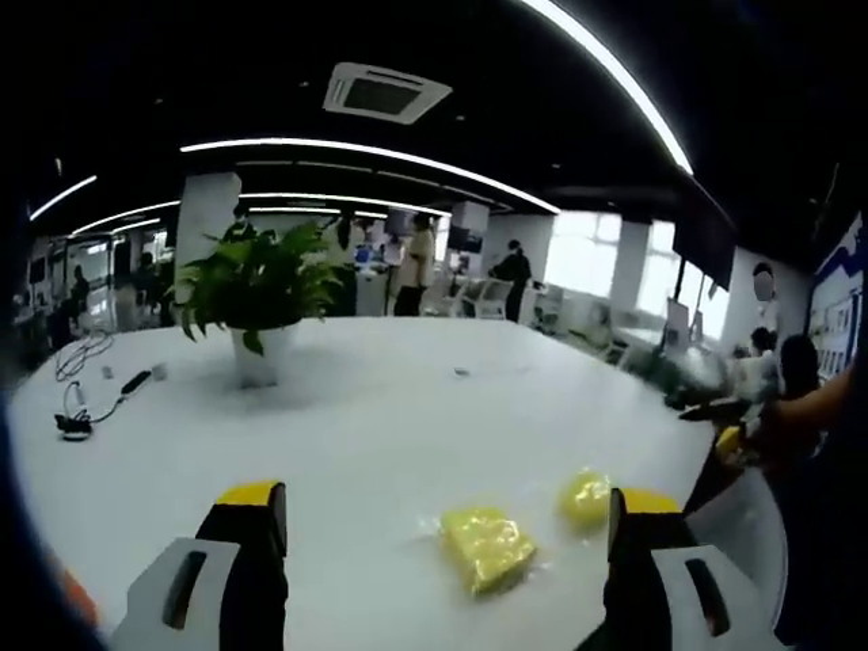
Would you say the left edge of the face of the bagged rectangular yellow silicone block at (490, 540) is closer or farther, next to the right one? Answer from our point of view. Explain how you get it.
Normal (right, down, forward): x=0.15, y=-0.94, z=-0.30
Result: closer
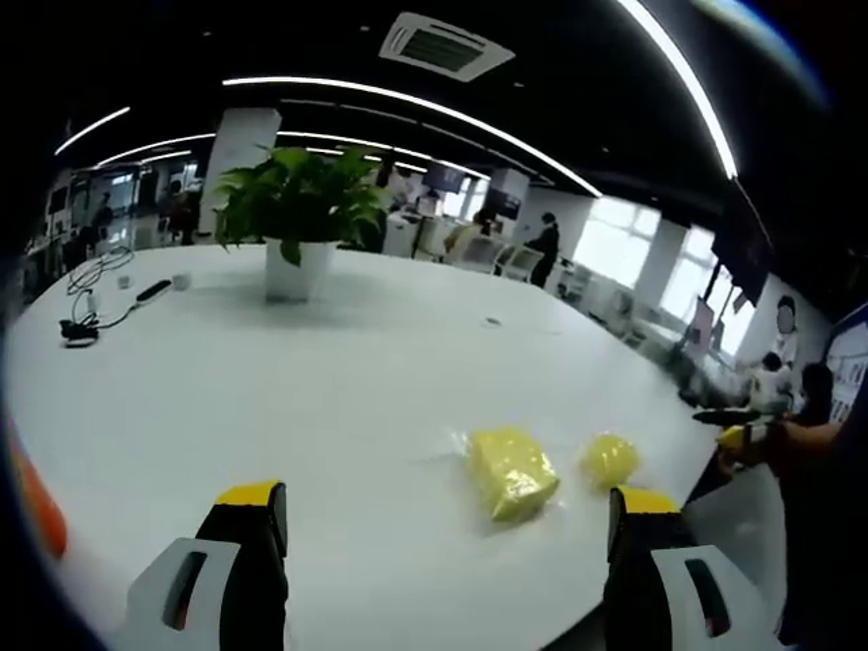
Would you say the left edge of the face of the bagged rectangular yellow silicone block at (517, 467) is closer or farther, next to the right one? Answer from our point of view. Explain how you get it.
Normal (right, down, forward): x=0.24, y=-0.88, z=-0.41
Result: closer
